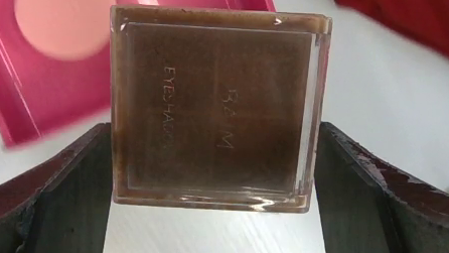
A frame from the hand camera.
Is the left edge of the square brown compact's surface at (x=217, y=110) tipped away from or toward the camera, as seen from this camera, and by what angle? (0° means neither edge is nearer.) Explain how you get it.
Normal (right, down, forward): [0.03, 0.36, -0.93]
Result: Toward by 1 degree
